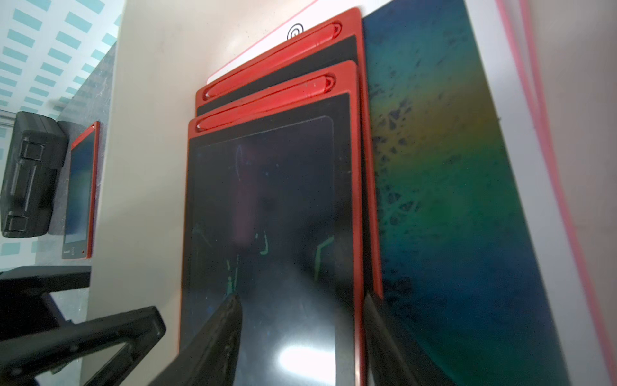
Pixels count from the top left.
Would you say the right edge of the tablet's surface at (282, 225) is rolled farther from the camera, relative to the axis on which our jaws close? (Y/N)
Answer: N
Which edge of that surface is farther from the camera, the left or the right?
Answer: the left edge
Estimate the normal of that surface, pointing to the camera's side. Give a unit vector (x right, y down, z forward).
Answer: (-0.51, -0.10, -0.85)
